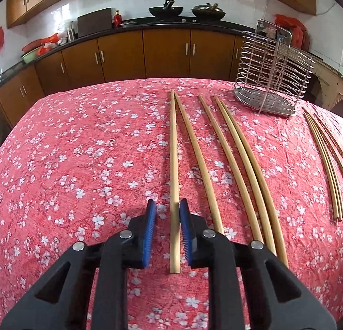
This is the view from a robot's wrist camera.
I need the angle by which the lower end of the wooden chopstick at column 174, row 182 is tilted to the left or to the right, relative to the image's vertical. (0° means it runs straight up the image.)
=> right by 1°
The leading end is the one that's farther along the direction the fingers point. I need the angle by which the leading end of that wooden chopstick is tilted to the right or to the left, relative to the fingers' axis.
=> right by 1°
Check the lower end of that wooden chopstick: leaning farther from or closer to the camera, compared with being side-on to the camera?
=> closer
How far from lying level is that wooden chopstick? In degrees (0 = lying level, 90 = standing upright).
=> 0°
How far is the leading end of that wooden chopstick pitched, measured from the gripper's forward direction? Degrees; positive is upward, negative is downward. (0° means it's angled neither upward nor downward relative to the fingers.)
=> 36
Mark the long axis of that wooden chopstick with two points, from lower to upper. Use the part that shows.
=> column 174, row 273 and column 172, row 90
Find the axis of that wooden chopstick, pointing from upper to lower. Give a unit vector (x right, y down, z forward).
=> (0.00, 0.79, -0.62)
